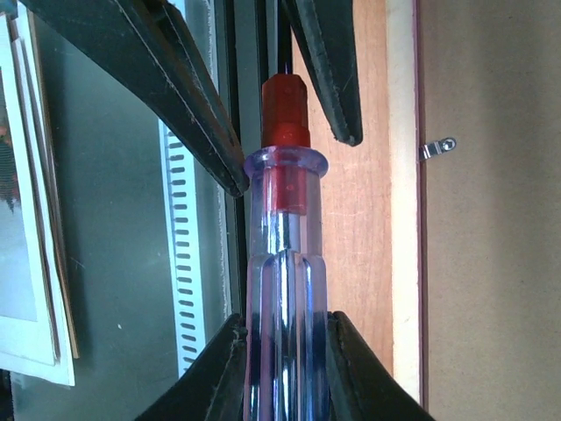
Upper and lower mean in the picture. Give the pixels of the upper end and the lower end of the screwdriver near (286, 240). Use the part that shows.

(285, 74) and (287, 420)

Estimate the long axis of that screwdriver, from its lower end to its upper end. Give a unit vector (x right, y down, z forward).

x=0.00, y=-0.97, z=0.25

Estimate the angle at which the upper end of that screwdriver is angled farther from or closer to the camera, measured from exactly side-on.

farther by 12 degrees

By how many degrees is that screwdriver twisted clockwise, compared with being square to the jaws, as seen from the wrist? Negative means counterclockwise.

0

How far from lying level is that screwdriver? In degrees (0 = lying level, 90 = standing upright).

17 degrees

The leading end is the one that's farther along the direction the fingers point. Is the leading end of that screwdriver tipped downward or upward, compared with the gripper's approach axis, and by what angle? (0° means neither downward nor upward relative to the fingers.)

up by 48 degrees

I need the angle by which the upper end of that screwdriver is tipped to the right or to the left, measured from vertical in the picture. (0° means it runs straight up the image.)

0 degrees

